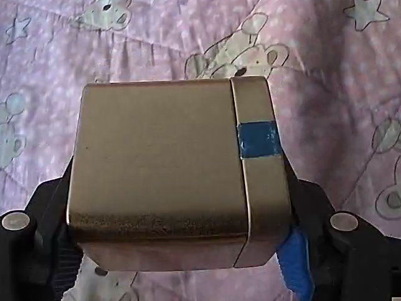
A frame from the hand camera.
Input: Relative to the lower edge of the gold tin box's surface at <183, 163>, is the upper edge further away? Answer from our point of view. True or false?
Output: true
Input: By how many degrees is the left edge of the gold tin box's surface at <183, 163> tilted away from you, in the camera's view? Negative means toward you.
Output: 3
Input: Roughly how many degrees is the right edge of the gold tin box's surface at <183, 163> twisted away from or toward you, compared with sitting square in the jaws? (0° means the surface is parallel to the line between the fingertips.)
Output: 4 deg toward
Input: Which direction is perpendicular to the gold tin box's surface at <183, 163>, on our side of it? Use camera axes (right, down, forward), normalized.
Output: [-0.02, -0.42, -0.91]
